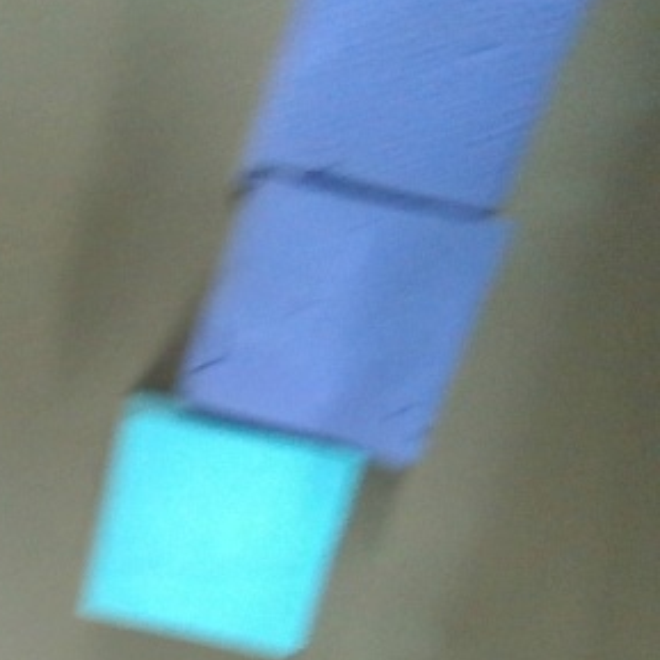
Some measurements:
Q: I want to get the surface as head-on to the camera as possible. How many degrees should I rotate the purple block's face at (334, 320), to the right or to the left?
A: Turn it left by 12 deg
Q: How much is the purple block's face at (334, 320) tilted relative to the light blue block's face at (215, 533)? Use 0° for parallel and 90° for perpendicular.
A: 0 deg
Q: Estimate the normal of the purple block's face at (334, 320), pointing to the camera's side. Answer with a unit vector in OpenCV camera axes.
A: x=0.20, y=0.04, z=-0.98
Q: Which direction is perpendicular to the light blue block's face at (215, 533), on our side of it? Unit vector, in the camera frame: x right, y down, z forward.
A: x=0.20, y=0.04, z=-0.98
